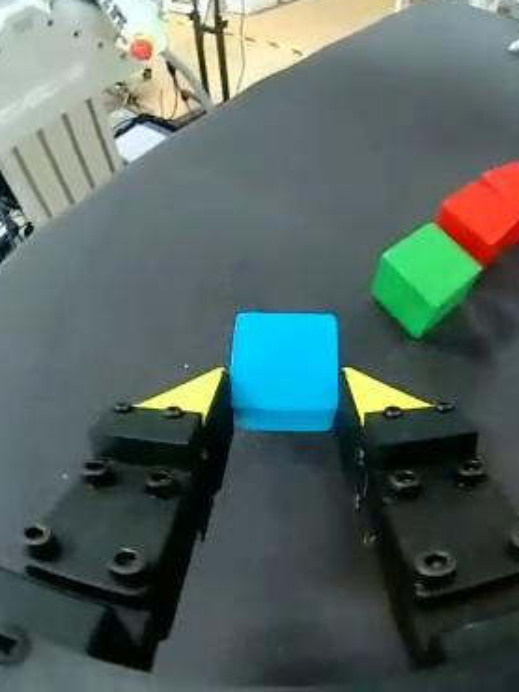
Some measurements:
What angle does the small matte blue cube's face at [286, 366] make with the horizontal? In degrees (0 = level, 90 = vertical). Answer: 3°
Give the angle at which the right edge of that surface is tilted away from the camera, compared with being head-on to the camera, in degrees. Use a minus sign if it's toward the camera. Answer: -2
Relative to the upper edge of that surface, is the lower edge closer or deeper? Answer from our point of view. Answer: closer
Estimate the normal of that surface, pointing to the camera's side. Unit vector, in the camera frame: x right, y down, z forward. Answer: [-0.09, -0.45, -0.89]
